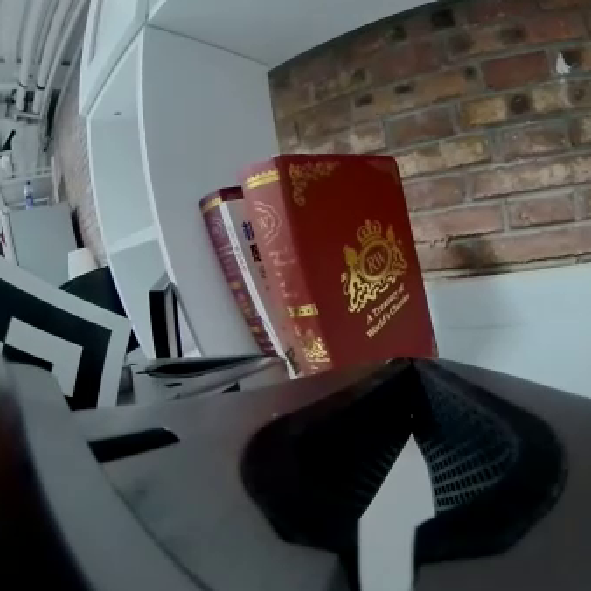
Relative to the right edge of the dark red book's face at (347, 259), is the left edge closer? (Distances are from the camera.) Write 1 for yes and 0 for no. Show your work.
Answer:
Normal (right, down, forward): [0.52, 0.08, -0.85]
Result: 1
